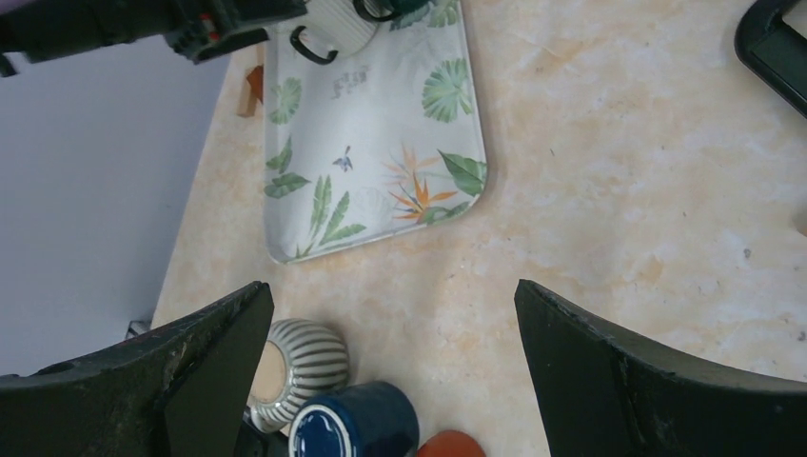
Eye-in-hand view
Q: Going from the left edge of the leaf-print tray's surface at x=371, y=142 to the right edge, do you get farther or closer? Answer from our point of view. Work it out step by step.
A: Normal (right, down, forward): x=-0.55, y=-0.18, z=-0.82
Result: closer
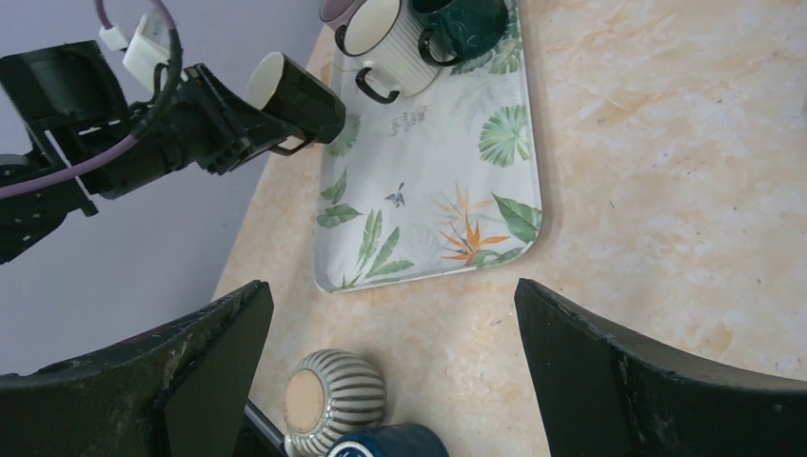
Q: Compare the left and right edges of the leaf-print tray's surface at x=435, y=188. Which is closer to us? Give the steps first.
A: Normal (right, down, forward): x=-0.60, y=-0.28, z=-0.75
Result: the right edge
